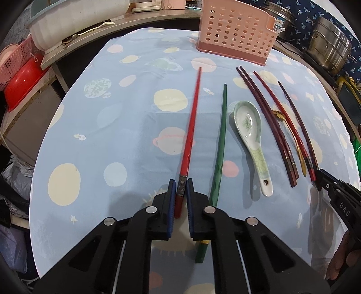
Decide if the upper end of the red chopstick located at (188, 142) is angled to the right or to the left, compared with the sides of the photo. Right.
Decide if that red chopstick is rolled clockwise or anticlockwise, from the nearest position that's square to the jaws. Clockwise.
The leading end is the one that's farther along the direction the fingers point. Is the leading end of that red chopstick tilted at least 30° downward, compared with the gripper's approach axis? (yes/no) No.
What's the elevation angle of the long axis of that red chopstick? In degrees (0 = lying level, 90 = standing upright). 1°.
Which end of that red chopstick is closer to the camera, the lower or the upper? Lower.
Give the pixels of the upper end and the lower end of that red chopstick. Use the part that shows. (200, 66) and (175, 218)
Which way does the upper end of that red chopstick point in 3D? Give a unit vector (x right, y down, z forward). (0.17, -0.87, 0.47)
